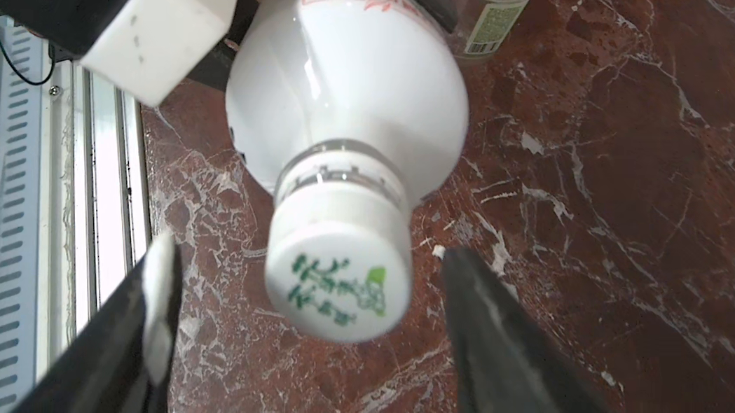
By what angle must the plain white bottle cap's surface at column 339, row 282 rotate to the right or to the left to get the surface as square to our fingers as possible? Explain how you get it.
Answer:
Normal (right, down, forward): (0.00, 0.65, -0.76)
Fingers: (-0.09, -0.75, 0.65)
Result: Turn it to the right by 6 degrees
